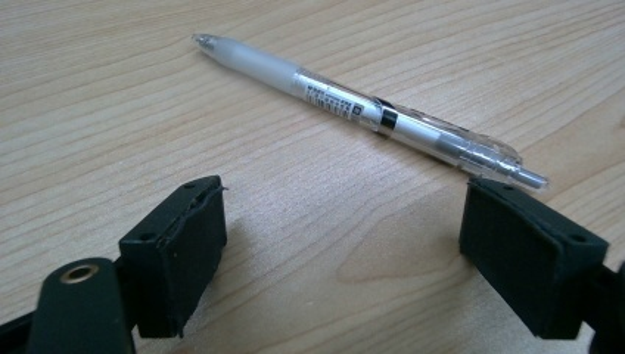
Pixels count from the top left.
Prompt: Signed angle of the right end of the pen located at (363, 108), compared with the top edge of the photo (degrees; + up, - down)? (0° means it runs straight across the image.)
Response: -22

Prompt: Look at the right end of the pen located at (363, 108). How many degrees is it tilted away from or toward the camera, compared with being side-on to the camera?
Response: toward by 14 deg

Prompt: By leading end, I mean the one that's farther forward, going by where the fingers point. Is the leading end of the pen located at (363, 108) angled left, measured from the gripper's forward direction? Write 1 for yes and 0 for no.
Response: 1

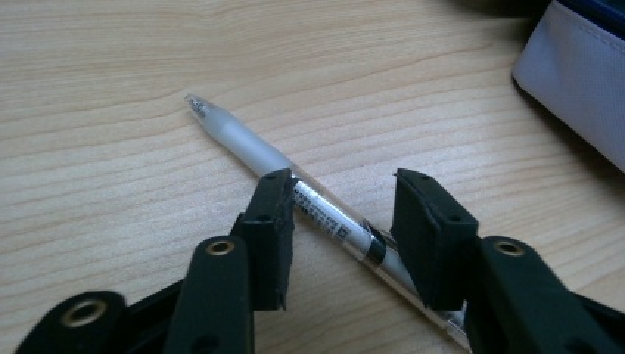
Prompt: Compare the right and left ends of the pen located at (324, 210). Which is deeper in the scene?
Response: left

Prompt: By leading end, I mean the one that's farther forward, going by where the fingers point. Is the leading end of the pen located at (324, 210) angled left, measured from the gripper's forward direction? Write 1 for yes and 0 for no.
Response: 1

